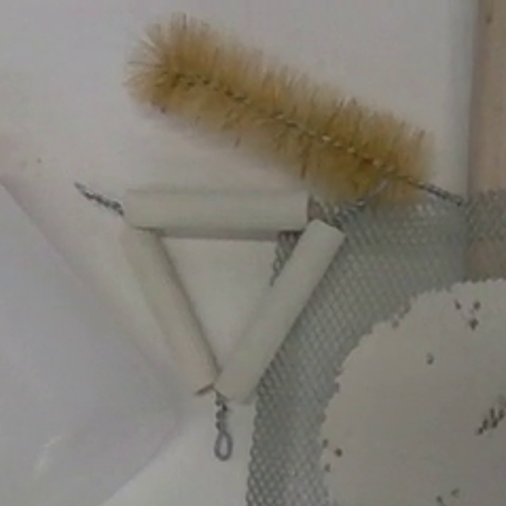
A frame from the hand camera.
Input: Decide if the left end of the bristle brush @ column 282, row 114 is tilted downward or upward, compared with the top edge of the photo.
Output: up
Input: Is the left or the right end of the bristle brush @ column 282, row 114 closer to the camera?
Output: right
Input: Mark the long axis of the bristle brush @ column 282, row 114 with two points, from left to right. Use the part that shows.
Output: column 136, row 47 and column 423, row 180
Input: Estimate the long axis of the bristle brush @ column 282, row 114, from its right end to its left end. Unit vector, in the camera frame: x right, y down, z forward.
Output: x=-0.85, y=-0.43, z=0.31
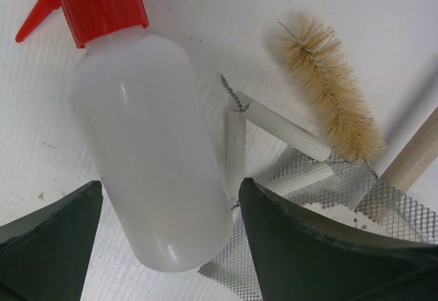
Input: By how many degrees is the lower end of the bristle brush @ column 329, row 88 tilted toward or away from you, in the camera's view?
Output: away by 21°
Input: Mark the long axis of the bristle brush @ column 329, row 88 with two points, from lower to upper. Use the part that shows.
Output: column 369, row 163 and column 290, row 15
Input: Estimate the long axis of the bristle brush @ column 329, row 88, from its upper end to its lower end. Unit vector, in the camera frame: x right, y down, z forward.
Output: x=0.54, y=0.78, z=0.33
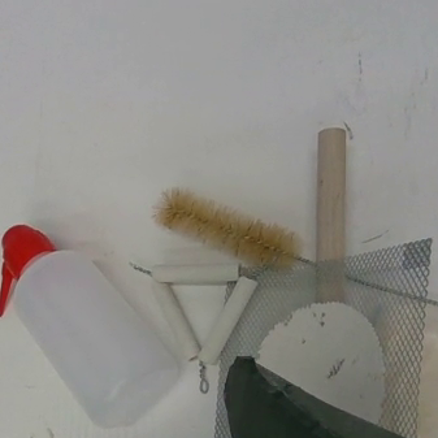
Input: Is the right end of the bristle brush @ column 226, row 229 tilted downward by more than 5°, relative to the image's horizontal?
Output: yes
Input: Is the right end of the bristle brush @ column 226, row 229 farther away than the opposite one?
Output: no
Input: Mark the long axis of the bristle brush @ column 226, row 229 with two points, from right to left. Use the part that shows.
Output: column 296, row 258 and column 159, row 202
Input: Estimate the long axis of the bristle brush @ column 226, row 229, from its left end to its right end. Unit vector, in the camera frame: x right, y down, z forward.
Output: x=0.85, y=0.36, z=-0.39
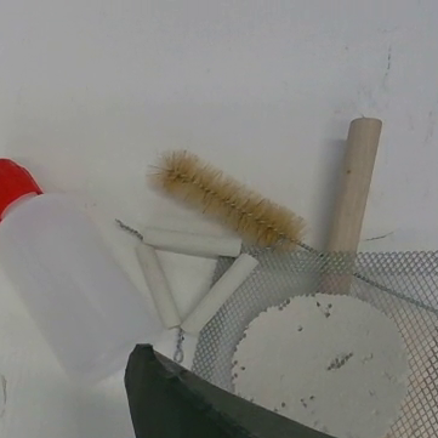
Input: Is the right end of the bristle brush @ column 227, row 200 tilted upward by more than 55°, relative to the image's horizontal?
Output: no
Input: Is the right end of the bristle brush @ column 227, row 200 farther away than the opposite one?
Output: no
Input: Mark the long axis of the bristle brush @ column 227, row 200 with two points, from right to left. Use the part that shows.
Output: column 298, row 243 and column 161, row 160
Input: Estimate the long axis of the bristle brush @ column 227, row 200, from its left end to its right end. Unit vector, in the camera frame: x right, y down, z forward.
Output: x=0.82, y=0.56, z=-0.15
